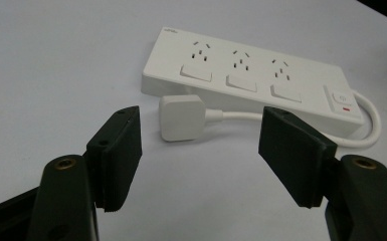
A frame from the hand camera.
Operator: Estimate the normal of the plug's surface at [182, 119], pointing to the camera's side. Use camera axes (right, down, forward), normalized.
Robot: (0.22, 0.45, -0.87)
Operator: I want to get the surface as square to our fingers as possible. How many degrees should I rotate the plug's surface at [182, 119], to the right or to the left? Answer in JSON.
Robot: {"turn": "left", "degrees": 11}
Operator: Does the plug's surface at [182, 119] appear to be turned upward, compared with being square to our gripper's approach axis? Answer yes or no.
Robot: No
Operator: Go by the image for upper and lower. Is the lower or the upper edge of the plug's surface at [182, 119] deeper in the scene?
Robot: Lower
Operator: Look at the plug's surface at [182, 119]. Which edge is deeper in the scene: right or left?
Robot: Right
